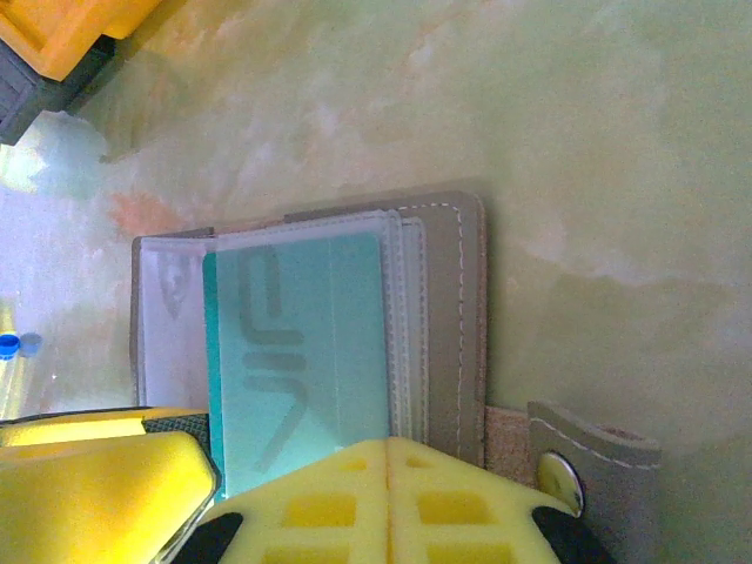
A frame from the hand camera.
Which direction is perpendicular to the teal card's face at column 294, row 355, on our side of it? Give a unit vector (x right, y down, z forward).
x=-0.54, y=0.01, z=-0.84
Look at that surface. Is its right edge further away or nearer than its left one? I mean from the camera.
Nearer.
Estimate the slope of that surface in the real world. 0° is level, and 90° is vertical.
10 degrees.
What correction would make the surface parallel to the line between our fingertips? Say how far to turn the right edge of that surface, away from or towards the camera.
Turn it away from the camera by 32 degrees.
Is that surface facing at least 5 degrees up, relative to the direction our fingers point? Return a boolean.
True
